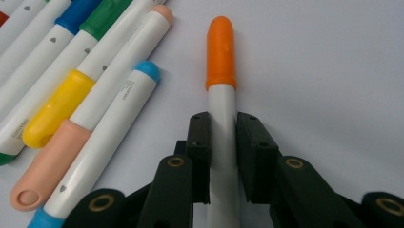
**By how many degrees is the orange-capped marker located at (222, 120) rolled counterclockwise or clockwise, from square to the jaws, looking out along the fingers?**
CCW by 1 degree

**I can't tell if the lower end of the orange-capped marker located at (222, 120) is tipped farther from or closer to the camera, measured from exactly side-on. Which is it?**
closer

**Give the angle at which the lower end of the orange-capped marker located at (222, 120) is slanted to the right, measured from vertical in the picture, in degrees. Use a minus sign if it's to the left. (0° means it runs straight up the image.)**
2

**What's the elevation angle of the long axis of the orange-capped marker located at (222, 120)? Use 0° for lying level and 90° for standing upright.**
3 degrees

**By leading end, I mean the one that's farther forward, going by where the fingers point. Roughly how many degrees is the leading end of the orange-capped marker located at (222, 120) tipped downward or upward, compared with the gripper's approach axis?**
up by 58 degrees

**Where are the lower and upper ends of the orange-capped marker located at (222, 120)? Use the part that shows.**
(225, 227) and (218, 16)

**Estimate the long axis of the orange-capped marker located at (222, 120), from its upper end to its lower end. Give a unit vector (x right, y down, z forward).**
x=0.01, y=0.97, z=-0.24

